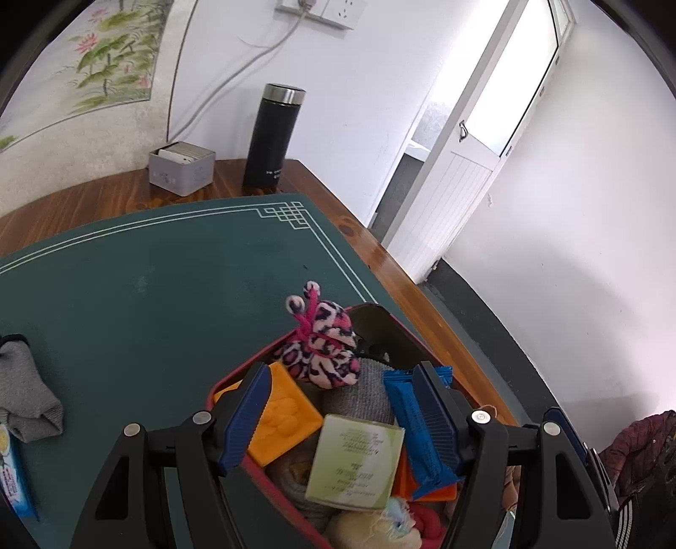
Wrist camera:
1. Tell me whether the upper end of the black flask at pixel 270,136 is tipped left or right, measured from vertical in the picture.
right
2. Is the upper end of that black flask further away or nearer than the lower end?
nearer
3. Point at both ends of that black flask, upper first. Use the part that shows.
284,85 and 260,188
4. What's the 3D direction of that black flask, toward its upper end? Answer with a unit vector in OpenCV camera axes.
x=0.30, y=-0.70, z=-0.64
